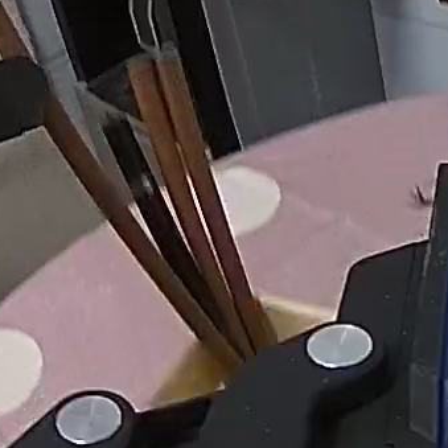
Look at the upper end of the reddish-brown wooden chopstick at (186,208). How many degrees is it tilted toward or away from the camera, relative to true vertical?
26° away.
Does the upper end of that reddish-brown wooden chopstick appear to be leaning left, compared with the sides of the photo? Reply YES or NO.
YES
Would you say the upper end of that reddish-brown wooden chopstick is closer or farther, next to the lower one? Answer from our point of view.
Closer.
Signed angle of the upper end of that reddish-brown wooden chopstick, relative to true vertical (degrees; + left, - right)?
-2
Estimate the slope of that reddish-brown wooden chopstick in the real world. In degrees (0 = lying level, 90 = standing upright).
64°.
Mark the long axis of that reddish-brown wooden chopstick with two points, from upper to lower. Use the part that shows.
(137,57) and (244,356)
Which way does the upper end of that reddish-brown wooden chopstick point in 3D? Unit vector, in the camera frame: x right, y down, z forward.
(-0.32, -0.92, -0.21)
